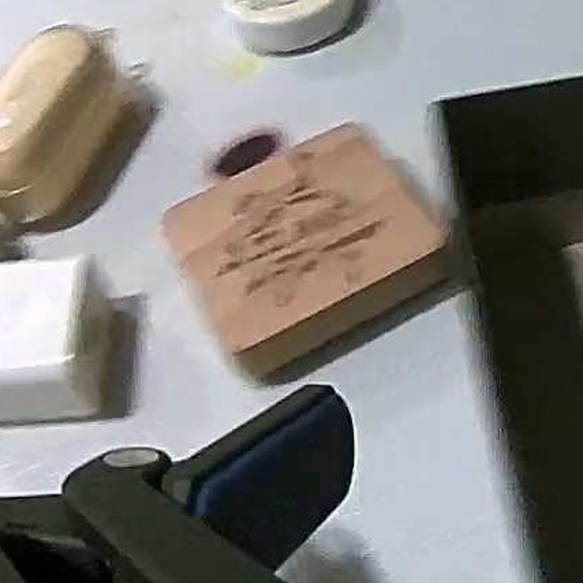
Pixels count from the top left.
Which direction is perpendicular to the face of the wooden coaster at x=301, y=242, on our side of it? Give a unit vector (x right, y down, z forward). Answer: (-0.21, -0.58, -0.79)
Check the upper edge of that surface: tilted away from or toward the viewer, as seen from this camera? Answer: Away
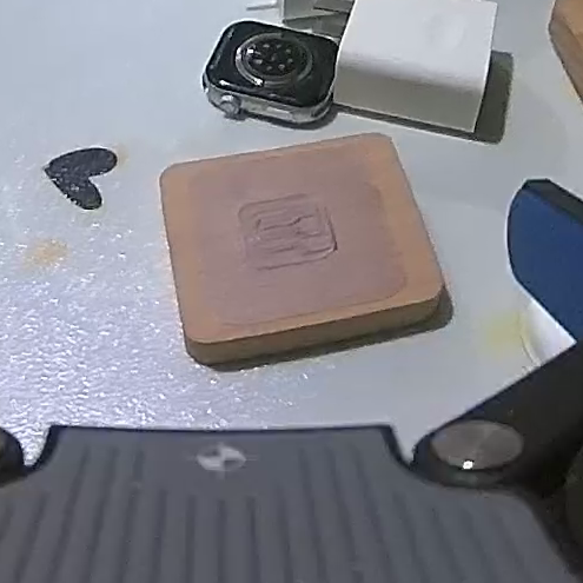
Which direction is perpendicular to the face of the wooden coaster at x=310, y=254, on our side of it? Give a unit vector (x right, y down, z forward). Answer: (0.04, -0.47, -0.88)
